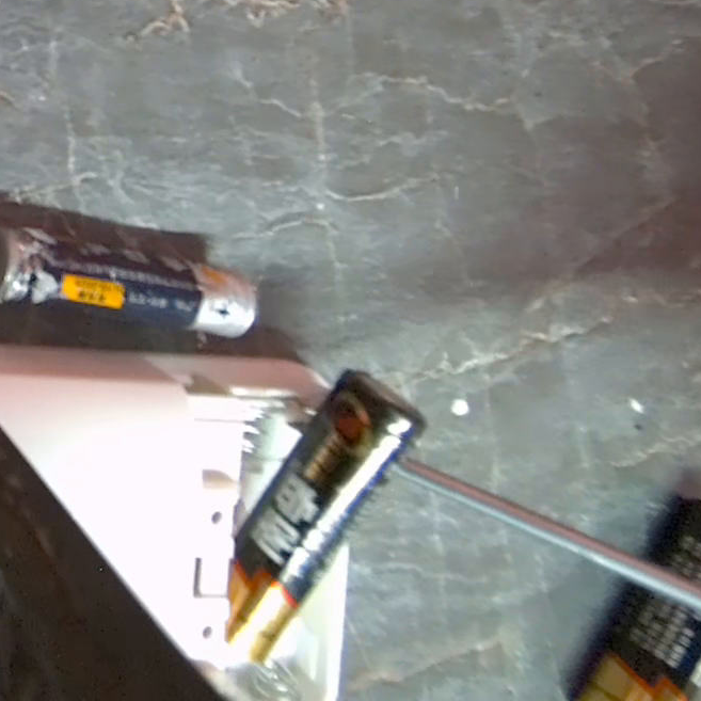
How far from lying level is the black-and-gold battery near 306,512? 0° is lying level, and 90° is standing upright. 6°
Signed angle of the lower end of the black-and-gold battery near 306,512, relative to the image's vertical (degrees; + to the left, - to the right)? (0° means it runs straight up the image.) 29
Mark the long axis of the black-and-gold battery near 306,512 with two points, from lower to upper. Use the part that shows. 232,645 and 379,382
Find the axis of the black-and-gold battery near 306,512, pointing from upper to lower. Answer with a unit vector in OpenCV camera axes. (-0.49, 0.87, 0.02)
